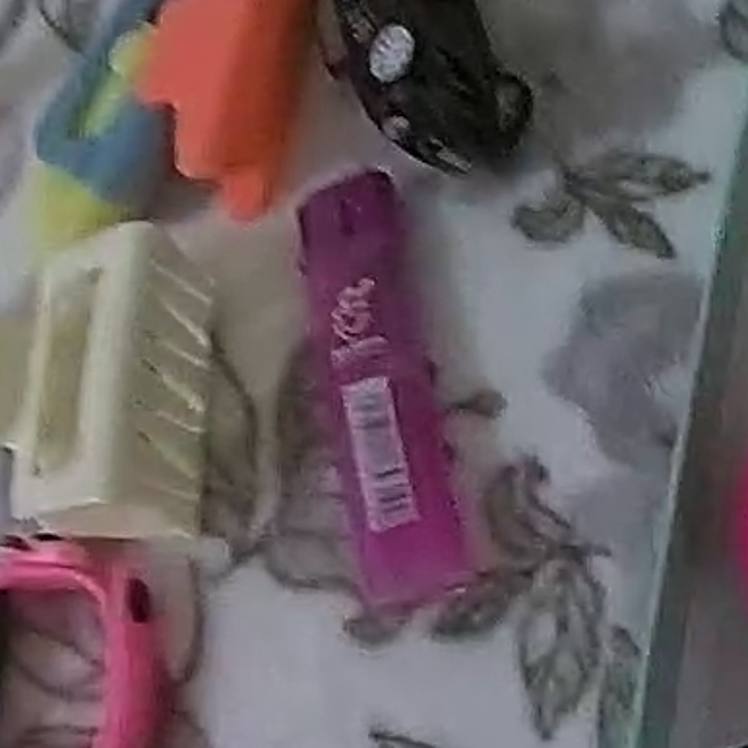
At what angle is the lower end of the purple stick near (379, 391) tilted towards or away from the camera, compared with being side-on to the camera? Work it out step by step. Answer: Ends: lower (429, 607); upper (342, 172)
Axis, upper to lower (right, down, forward): [0.18, 0.89, -0.42]
Result: towards the camera by 25 deg
